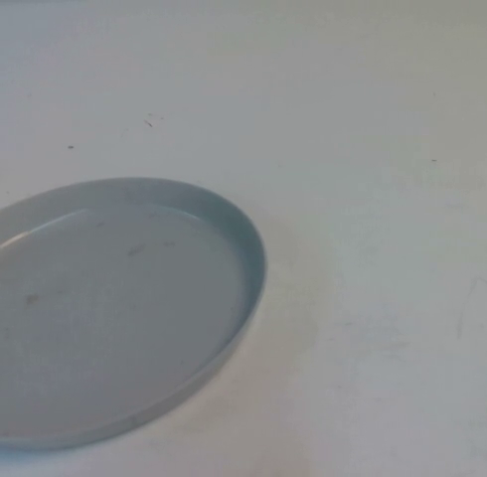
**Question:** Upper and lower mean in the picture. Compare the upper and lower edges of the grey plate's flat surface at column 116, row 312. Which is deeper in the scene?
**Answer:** the upper edge

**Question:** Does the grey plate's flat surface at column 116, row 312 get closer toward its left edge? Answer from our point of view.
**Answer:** nope

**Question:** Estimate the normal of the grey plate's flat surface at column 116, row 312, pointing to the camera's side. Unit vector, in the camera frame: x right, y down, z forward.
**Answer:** (-0.12, -0.76, -0.64)

